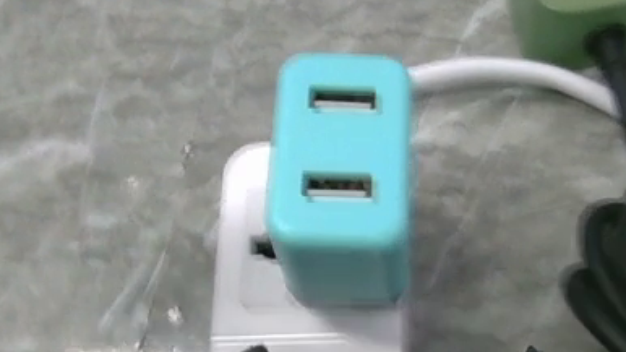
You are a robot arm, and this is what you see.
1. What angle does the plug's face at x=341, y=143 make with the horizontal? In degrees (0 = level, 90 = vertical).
4°
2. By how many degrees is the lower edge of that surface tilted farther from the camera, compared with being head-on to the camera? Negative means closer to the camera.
-31
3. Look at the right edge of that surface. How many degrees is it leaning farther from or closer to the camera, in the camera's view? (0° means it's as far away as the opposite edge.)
Closer to the camera by 7°
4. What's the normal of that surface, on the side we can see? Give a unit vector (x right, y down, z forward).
(-0.14, -0.47, -0.87)
